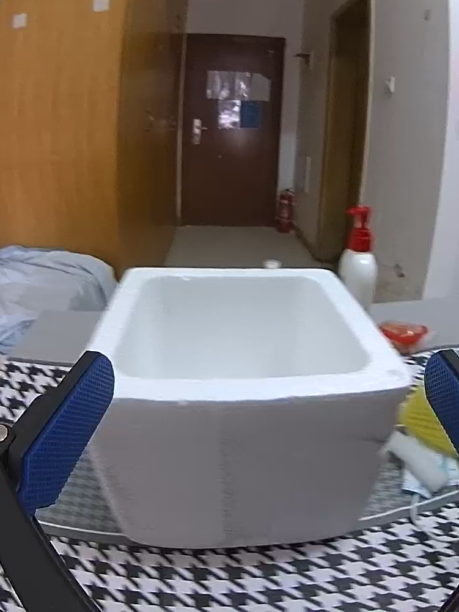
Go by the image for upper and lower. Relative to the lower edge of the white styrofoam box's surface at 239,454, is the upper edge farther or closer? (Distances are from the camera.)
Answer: Closer
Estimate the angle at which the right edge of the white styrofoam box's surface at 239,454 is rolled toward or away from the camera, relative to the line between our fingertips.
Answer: 8° away from the camera
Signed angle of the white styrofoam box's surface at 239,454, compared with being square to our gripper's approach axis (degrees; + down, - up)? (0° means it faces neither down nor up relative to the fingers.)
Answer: 2
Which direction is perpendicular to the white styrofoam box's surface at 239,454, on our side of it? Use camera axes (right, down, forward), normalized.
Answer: [0.05, 0.44, -0.89]
